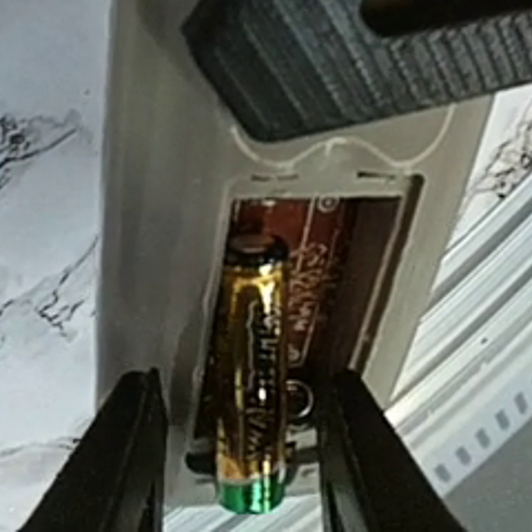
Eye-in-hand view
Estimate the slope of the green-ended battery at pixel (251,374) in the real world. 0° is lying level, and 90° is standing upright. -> 6°.
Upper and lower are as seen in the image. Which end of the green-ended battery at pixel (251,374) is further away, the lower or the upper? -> Lower.
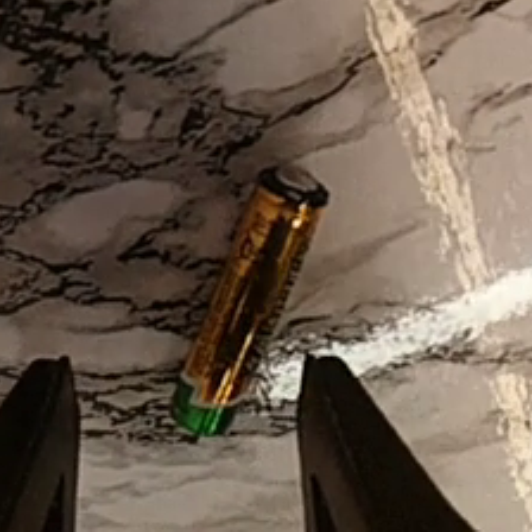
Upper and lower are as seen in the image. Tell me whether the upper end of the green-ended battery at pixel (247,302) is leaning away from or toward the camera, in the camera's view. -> Toward.
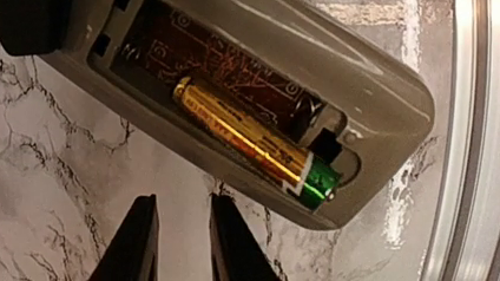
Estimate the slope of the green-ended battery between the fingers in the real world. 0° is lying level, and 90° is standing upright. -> 2°.
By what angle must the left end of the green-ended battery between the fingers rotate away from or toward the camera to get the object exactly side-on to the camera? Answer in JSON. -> {"turn": "away", "degrees": 4}
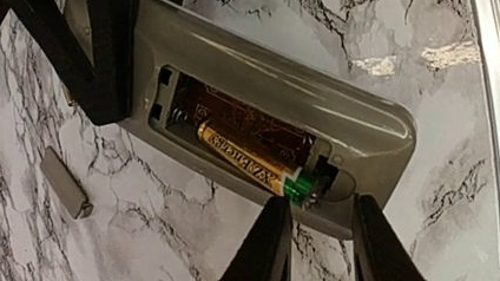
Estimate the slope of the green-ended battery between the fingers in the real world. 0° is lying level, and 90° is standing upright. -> 6°.
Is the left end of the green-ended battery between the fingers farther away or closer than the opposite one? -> Farther away.
